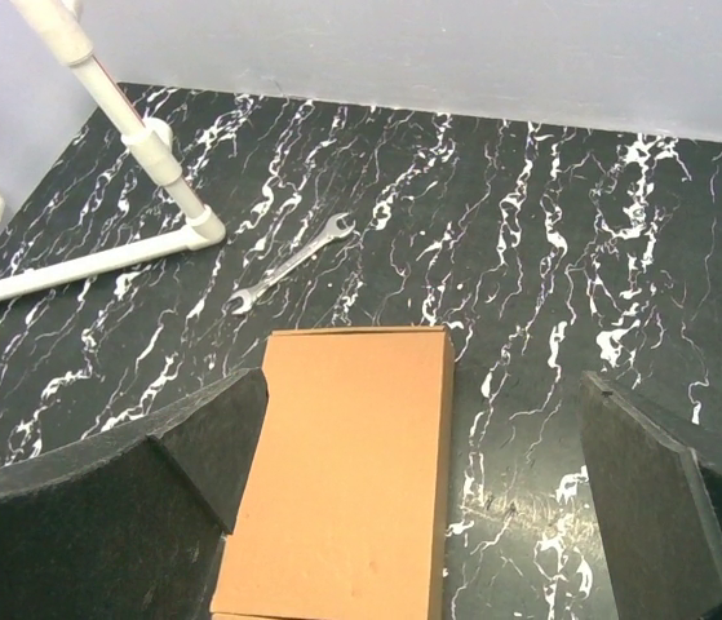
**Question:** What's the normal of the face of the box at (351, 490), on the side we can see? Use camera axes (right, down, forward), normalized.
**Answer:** (-0.29, -0.46, -0.84)

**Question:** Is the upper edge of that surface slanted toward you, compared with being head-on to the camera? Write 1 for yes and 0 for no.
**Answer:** 0

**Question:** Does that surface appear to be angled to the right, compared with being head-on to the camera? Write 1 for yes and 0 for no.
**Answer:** 0

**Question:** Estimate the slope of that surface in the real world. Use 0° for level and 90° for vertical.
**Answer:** 1 deg

